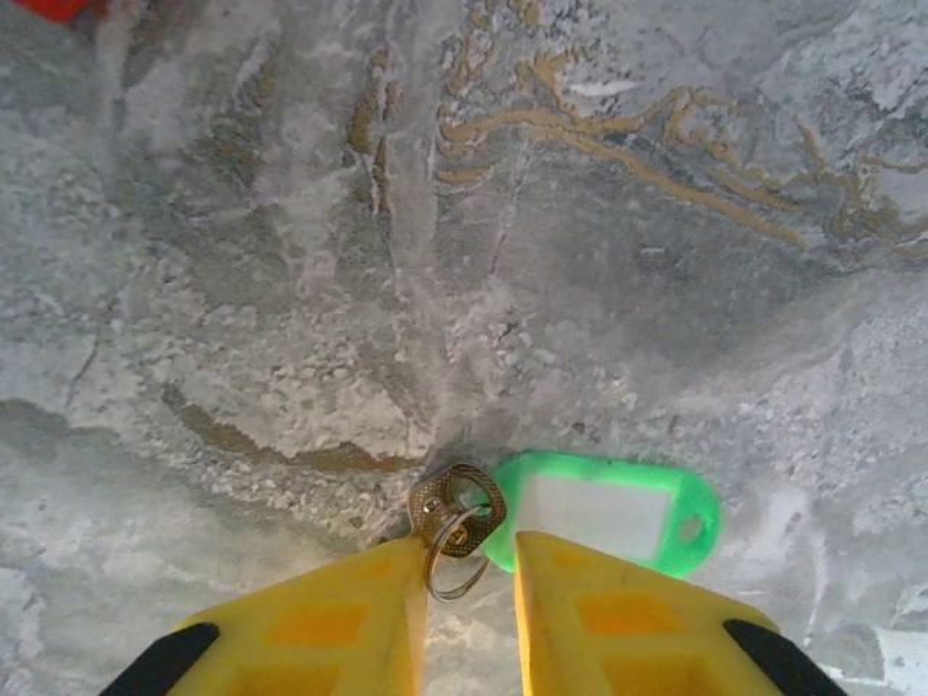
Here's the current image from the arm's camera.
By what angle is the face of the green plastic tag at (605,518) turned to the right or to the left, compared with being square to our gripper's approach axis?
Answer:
12 degrees to the right
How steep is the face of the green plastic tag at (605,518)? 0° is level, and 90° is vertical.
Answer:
4 degrees
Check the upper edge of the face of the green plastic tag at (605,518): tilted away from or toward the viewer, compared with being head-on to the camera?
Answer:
toward the viewer
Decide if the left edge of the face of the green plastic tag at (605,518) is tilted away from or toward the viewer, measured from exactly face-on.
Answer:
toward the viewer
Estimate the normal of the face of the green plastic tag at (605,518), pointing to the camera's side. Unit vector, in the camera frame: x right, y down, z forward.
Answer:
[0.20, 0.21, -0.96]
